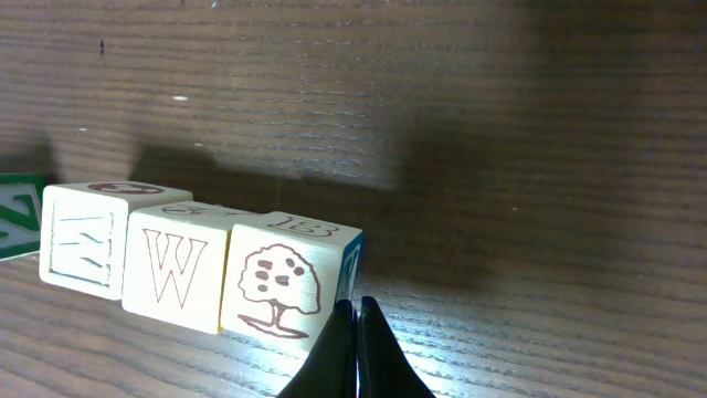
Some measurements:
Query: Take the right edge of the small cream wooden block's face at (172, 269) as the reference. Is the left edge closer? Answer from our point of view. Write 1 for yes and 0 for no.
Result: 0
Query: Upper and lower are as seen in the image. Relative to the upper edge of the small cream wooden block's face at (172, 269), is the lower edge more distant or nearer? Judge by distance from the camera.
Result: more distant
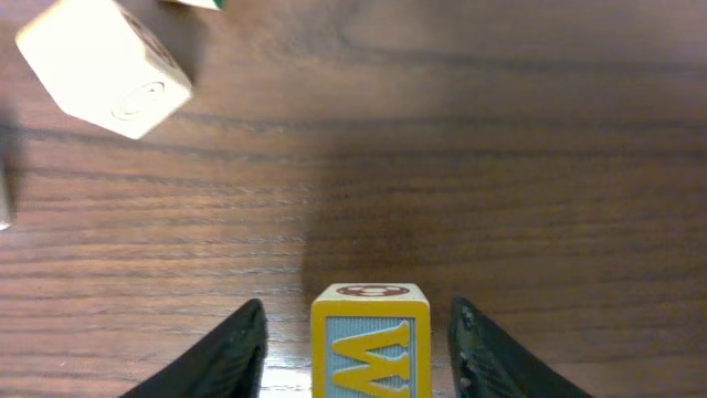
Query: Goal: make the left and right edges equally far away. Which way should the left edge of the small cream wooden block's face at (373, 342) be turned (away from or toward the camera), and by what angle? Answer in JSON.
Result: {"turn": "toward", "degrees": 1}
